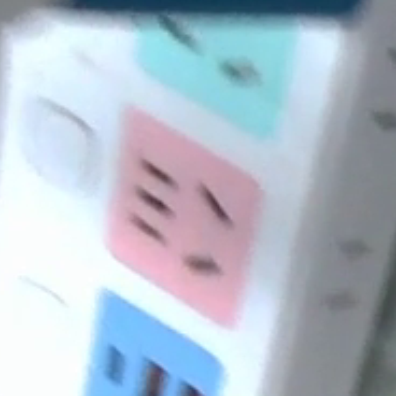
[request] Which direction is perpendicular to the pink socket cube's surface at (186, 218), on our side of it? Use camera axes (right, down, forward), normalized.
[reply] [-0.74, 0.17, -0.65]
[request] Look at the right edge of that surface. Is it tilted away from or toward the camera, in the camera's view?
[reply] toward the camera
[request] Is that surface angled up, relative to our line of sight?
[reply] no
